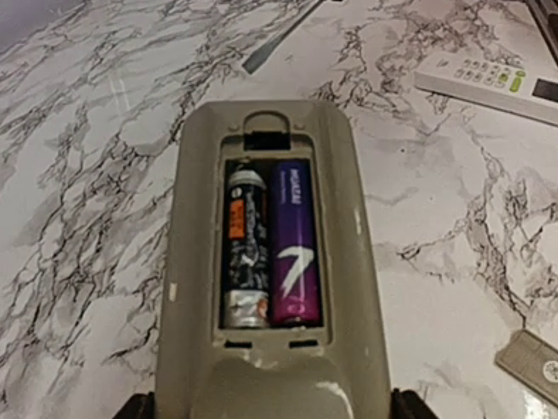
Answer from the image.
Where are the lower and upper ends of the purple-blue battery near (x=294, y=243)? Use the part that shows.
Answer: (x=297, y=325) and (x=291, y=160)
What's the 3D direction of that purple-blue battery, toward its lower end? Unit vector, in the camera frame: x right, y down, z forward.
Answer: x=0.02, y=0.83, z=-0.56
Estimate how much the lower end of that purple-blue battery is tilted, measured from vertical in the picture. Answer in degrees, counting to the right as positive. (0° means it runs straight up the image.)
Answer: 2
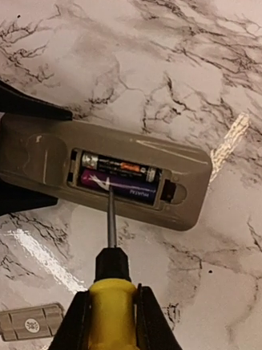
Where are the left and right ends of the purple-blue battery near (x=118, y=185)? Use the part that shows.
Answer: (x=80, y=175) and (x=155, y=195)
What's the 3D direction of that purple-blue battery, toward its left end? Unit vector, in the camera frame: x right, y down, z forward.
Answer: x=-0.97, y=-0.25, z=0.08
